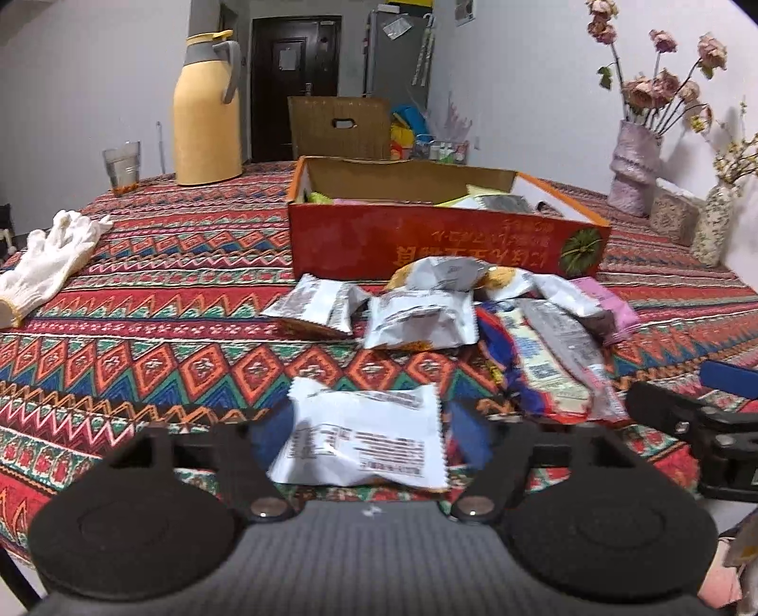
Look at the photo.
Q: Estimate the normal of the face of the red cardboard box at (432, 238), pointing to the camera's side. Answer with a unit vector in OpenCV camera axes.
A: (0.15, 0.59, -0.79)
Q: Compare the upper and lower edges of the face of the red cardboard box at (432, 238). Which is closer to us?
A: the upper edge
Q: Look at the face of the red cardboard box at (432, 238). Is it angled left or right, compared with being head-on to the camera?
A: right
